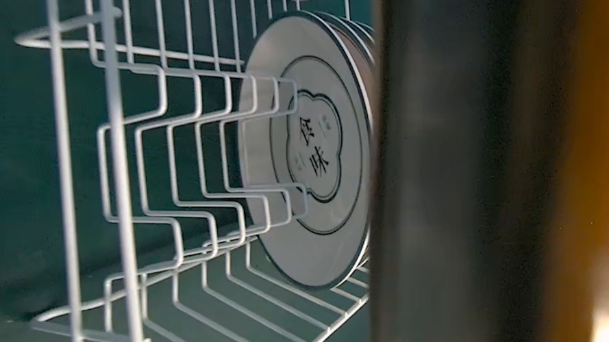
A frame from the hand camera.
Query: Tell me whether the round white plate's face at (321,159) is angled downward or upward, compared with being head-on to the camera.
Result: Downward
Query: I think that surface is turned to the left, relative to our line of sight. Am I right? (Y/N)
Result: Y
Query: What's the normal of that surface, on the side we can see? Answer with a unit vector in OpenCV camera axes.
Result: [-0.85, 0.10, -0.52]
